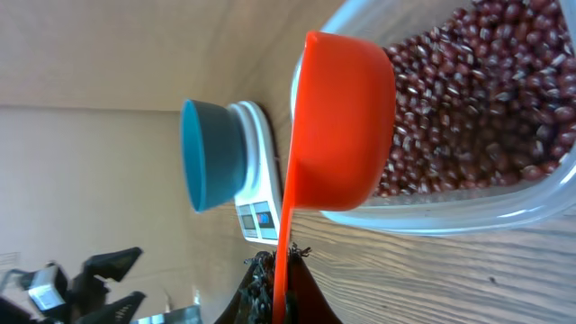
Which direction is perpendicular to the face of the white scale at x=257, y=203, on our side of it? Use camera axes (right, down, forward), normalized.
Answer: (-0.86, 0.18, -0.49)
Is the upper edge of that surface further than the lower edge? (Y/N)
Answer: N
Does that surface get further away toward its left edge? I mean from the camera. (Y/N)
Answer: Y
